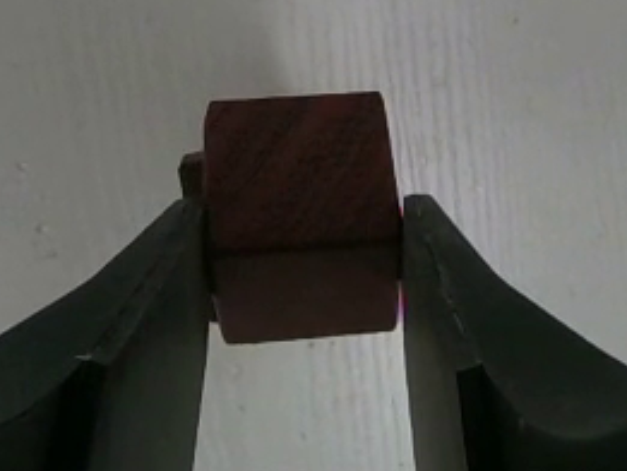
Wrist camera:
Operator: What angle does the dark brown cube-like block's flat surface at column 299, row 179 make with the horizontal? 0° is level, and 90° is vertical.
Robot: 32 deg
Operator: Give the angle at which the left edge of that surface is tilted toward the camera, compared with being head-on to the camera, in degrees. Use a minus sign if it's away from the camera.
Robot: 2
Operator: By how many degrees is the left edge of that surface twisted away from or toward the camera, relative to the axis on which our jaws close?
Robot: Toward by 4 deg
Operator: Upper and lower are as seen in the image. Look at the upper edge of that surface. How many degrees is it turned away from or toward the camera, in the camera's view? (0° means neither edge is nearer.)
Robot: Away by 22 deg
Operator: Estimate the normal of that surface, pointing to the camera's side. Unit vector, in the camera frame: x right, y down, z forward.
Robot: (0.04, -0.33, -0.94)
